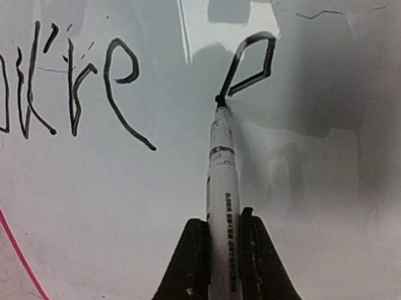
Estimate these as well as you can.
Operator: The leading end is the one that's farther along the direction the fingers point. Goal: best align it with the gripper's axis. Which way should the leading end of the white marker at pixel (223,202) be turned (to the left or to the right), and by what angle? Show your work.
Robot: Ends: upper (220,105); lower (226,299)
Axis, lower to upper (right, down, forward): (0.04, -0.61, 0.79)
Fingers: (0.05, -0.66, 0.75)
Result: Turn it 1° to the right
